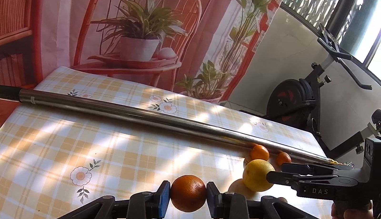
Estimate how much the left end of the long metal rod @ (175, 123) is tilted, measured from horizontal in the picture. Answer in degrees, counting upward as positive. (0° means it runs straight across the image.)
12
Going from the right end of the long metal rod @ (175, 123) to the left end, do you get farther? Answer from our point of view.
No.
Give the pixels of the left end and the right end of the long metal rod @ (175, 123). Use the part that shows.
(18, 94) and (331, 163)
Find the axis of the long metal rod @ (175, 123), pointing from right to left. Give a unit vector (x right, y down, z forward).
[-0.94, -0.24, -0.23]
